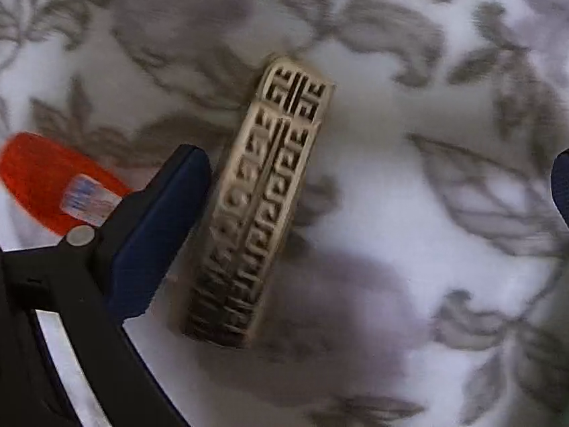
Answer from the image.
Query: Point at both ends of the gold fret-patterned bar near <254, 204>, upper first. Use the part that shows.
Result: <303, 63> and <210, 344>
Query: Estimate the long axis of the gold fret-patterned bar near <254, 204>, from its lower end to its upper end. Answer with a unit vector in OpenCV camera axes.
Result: [0.32, -0.94, -0.10]
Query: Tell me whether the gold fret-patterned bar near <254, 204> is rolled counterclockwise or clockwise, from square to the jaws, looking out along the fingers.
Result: Clockwise
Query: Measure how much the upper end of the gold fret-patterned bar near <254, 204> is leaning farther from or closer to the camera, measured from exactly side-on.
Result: Closer to the camera by 7°
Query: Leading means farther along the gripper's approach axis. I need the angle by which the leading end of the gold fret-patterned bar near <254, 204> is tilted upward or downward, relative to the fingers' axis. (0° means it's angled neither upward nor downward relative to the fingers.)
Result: Upward by 51°
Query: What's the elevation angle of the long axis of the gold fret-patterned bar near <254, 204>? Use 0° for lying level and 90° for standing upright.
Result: 1°
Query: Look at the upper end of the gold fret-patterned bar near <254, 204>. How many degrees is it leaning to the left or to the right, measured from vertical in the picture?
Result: To the right by 18°
